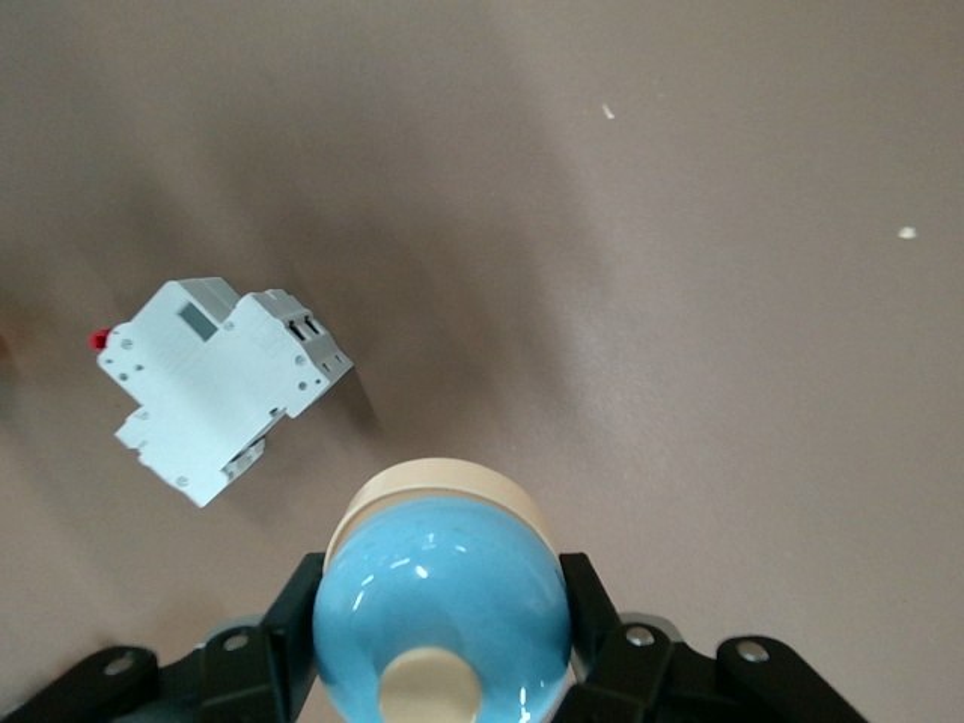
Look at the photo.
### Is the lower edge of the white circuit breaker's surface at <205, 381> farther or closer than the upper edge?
Farther

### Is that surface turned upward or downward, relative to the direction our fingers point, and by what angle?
4 degrees down

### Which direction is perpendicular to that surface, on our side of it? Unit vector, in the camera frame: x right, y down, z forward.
x=-0.03, y=0.17, z=-0.98

